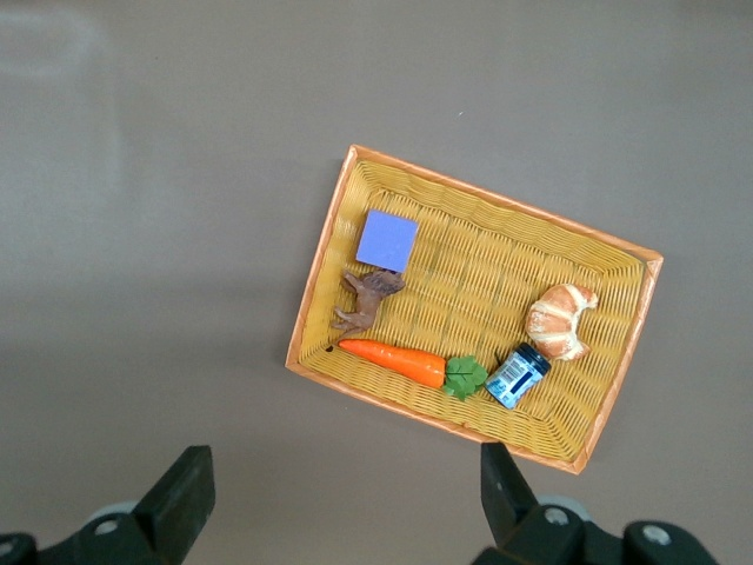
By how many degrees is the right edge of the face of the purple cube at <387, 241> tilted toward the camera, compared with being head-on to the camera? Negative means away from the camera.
2
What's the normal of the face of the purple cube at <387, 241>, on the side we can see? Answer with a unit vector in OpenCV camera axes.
[-0.05, 0.11, -0.99]
